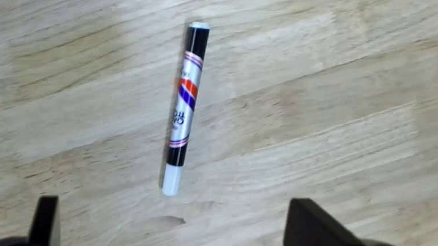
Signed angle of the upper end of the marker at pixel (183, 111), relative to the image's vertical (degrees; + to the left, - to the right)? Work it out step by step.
Ends: upper (200, 22); lower (168, 195)
Result: -10
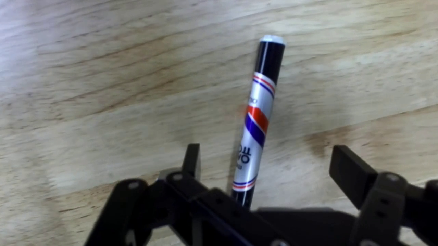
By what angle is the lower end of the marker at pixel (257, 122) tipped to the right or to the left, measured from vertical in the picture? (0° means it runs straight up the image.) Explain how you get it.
Ends: lower (240, 206); upper (274, 35)
Result: 11° to the left
